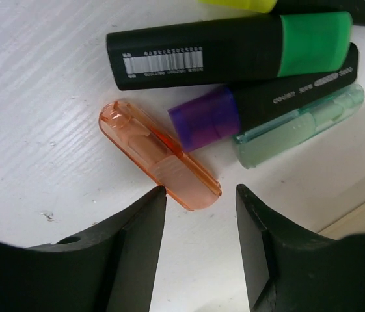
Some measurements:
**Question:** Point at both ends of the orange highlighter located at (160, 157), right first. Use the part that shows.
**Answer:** (211, 205) and (104, 106)

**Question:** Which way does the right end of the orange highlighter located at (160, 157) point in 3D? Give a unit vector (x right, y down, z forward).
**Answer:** x=0.62, y=0.62, z=0.49

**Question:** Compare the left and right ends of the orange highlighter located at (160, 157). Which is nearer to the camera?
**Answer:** left

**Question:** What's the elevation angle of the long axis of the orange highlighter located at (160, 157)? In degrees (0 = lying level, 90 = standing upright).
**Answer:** 3°

